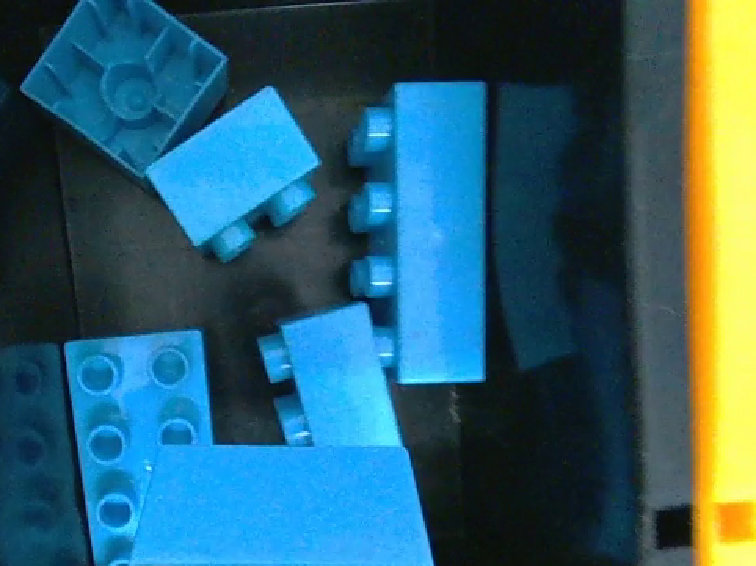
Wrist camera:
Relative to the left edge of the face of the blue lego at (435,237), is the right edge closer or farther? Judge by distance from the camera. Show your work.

Normal (right, down, forward): x=0.20, y=-0.05, z=-0.98
Result: farther

